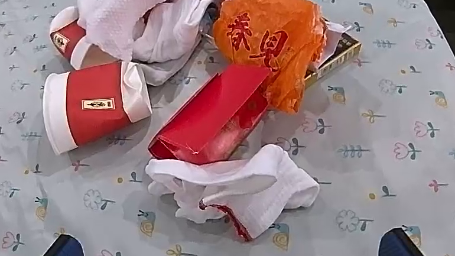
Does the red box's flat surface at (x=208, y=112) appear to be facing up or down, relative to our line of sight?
Up.
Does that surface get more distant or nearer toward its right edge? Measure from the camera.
Nearer.
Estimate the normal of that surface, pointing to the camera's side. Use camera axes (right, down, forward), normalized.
x=-0.31, y=-0.63, z=-0.72
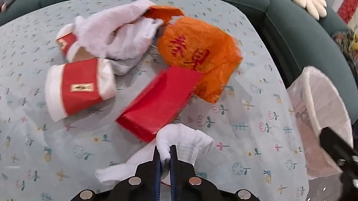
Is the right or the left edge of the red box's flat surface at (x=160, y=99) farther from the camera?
Left.
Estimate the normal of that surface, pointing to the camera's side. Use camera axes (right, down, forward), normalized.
x=-0.07, y=-0.59, z=-0.81
